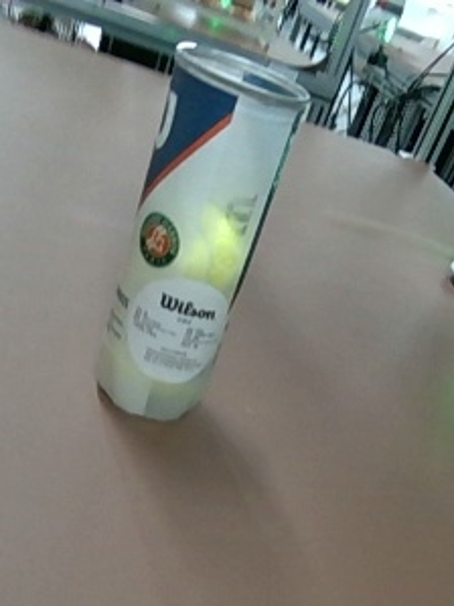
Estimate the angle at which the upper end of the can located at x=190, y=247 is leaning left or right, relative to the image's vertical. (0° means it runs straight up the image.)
16 degrees right
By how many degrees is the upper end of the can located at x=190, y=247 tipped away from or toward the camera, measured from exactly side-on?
22 degrees toward
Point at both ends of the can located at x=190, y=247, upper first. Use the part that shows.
x=245, y=59 and x=141, y=416
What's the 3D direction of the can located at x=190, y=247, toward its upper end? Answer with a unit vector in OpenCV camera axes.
[0.30, -0.87, -0.40]
